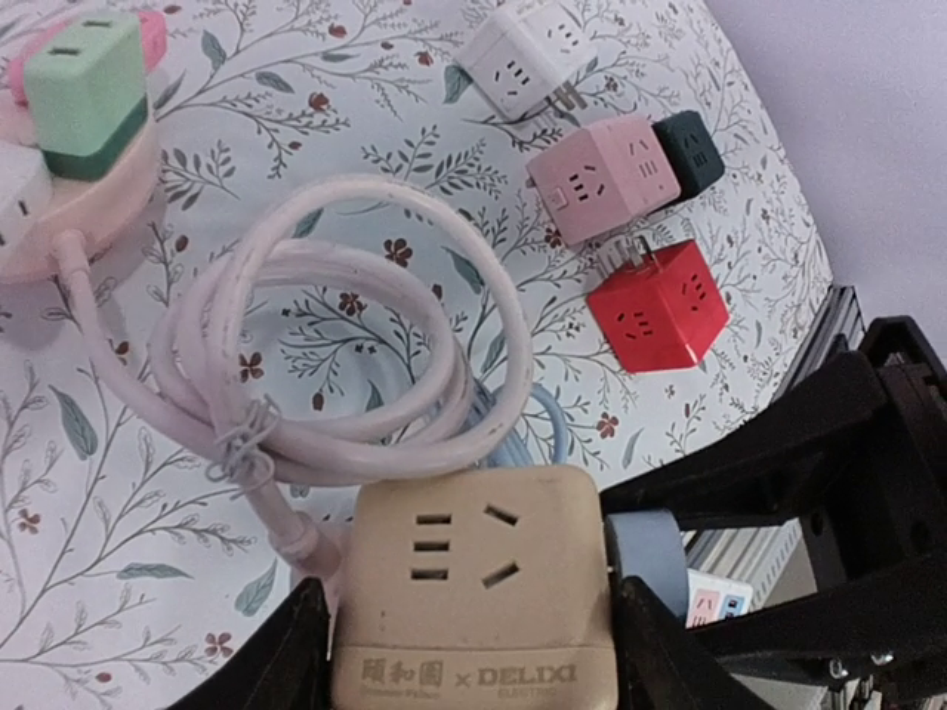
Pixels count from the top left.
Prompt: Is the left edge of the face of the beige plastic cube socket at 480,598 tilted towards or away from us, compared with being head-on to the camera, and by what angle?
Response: 7 degrees away.

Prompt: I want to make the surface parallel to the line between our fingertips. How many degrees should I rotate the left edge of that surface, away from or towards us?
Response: Turn it 8 degrees towards us.

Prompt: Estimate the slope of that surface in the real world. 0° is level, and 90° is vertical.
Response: 53 degrees.

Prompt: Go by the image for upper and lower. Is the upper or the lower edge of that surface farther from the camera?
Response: Upper.

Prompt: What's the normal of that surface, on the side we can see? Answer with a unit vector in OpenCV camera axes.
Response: [-0.13, -0.71, -0.70]

